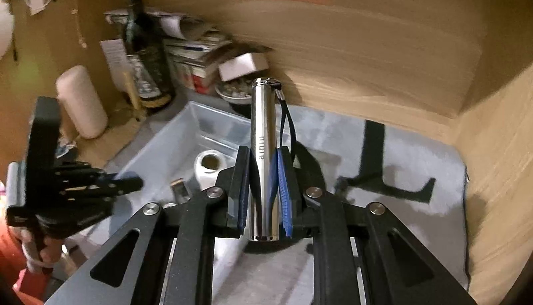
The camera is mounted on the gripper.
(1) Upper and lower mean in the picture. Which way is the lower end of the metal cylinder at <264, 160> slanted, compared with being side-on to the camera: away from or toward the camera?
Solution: Toward.
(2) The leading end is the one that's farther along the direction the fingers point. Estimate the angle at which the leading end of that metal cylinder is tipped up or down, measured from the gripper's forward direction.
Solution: 43° up.
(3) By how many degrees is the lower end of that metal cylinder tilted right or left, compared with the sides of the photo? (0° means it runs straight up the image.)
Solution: 0°.
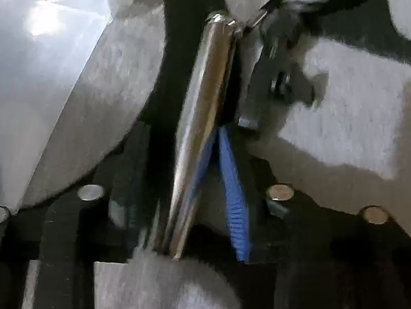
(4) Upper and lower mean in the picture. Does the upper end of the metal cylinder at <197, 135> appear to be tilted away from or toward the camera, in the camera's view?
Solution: Away.
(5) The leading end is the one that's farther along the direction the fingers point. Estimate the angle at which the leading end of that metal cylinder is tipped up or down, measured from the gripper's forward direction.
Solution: 46° up.
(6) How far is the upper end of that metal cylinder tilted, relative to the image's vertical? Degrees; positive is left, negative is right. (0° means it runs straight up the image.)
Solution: -12
